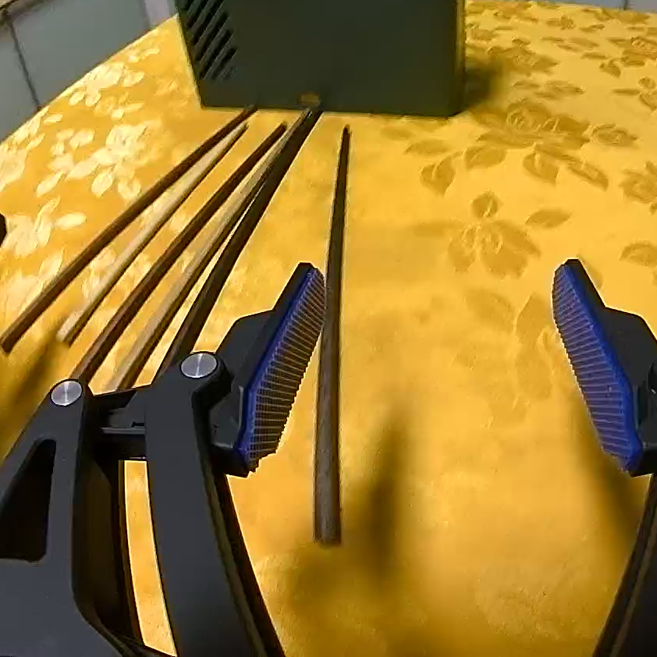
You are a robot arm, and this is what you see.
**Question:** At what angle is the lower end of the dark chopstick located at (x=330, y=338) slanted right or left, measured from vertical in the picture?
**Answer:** left by 3°

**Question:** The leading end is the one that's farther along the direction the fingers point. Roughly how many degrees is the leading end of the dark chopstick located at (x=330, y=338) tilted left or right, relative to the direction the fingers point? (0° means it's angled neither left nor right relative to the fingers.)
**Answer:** left by 6°

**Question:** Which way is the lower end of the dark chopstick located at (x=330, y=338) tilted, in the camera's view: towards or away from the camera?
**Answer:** towards the camera

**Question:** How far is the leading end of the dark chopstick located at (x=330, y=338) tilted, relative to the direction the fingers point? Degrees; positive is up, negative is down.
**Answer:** 19

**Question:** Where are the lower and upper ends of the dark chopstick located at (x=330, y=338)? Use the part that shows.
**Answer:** (x=328, y=545) and (x=346, y=127)

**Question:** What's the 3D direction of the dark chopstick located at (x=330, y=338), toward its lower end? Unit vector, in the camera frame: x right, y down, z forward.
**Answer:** x=-0.06, y=0.81, z=-0.58

